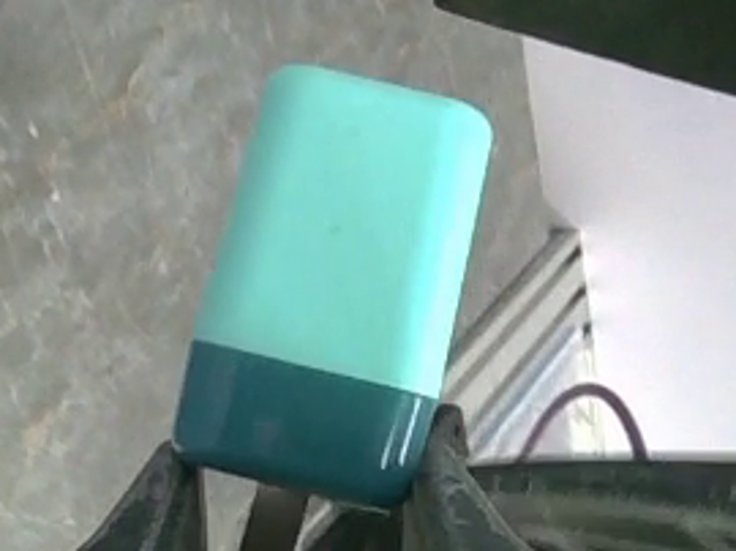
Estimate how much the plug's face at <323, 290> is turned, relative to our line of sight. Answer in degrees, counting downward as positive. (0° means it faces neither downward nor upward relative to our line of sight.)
-10
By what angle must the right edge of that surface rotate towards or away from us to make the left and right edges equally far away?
Turn it 3° away from us
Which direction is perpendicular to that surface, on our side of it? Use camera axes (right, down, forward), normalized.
x=-0.02, y=-0.19, z=-0.98
